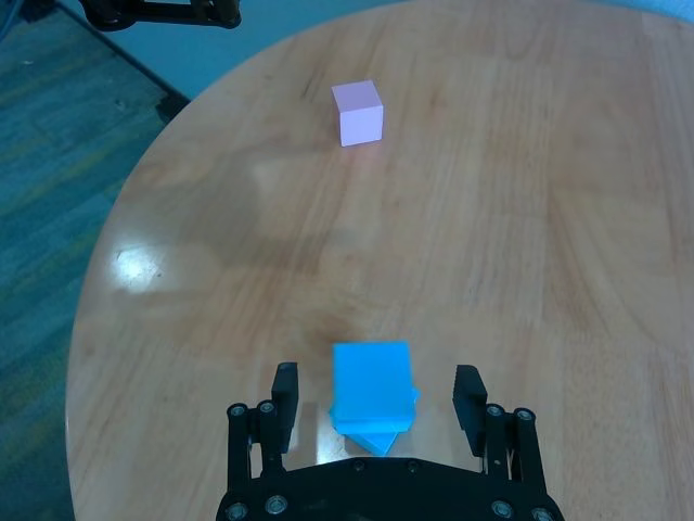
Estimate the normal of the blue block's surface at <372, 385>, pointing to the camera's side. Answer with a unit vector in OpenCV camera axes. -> [-0.02, -0.54, -0.84]
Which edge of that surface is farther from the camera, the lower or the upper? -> Upper
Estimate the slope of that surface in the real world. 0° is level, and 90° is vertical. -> 1°
